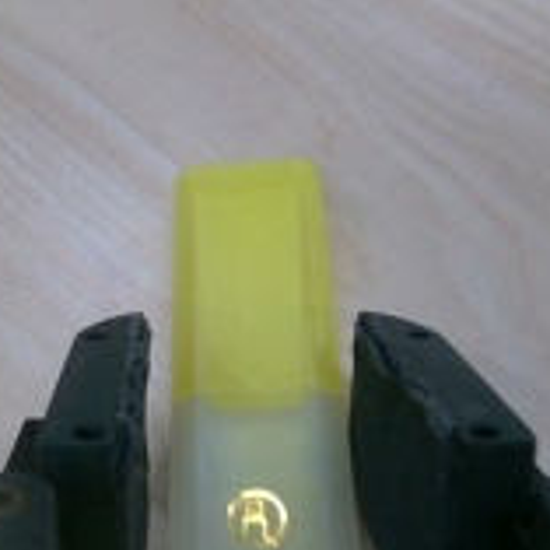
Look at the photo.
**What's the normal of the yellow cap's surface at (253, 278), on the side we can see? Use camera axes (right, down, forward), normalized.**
[0.02, -0.59, -0.81]

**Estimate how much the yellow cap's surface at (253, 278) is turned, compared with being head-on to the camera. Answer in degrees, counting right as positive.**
0

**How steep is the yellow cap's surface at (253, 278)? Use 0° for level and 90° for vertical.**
6 degrees

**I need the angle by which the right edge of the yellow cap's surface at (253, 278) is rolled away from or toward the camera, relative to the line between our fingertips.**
toward the camera by 5 degrees

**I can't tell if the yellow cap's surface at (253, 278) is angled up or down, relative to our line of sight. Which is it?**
up

